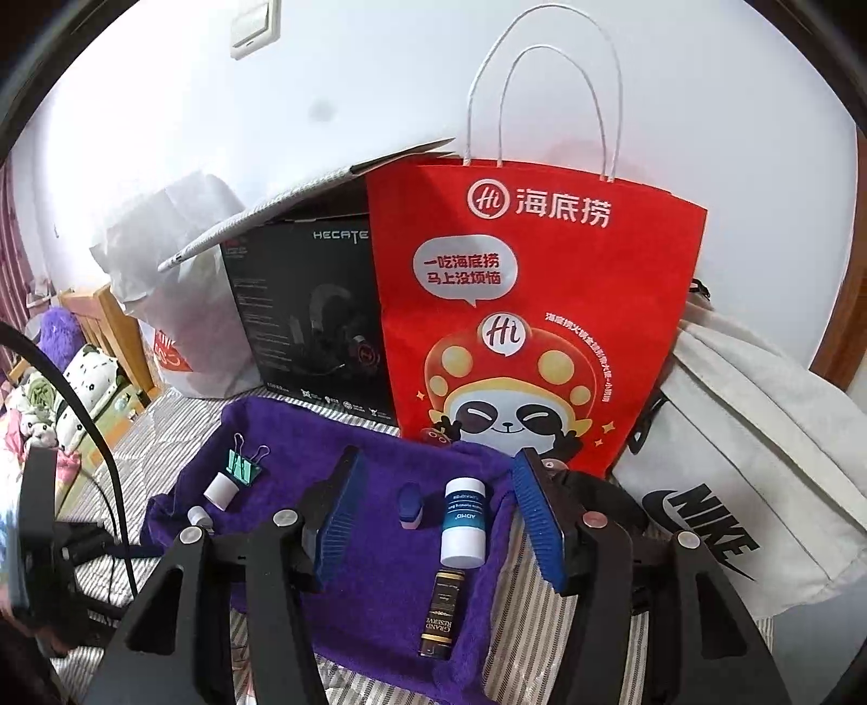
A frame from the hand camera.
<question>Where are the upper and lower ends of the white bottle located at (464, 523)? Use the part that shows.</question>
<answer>(466, 477) and (463, 569)</answer>
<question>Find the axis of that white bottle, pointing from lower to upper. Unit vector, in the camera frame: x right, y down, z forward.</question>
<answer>(0.08, -0.59, 0.80)</answer>
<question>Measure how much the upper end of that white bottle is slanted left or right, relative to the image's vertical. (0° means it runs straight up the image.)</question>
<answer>right by 2 deg</answer>
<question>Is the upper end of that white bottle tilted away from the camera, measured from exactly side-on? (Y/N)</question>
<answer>Y</answer>
